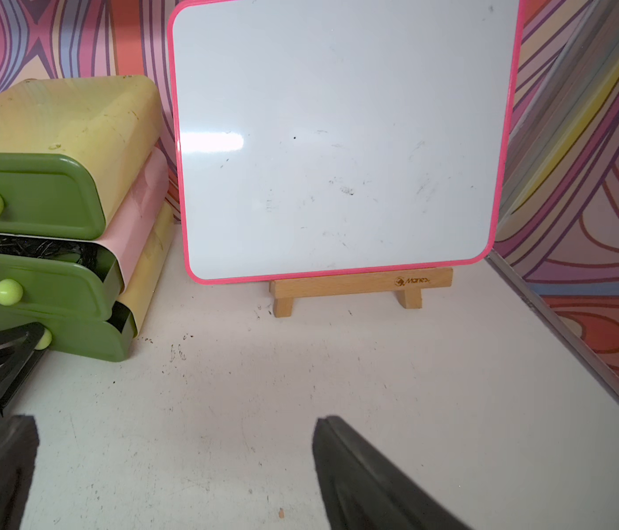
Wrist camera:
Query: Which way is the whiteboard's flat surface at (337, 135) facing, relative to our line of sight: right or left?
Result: right
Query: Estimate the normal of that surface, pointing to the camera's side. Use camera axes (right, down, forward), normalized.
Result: (0.37, 0.22, -0.90)
